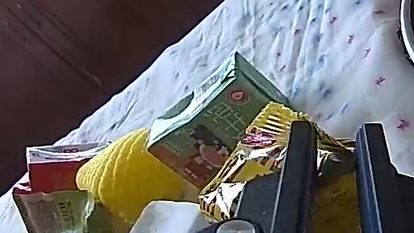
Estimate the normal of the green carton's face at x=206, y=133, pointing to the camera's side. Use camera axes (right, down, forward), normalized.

[-0.08, 0.59, -0.80]

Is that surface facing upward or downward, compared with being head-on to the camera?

Down.

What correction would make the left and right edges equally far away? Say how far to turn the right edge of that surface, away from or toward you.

Turn it 5° away from me.

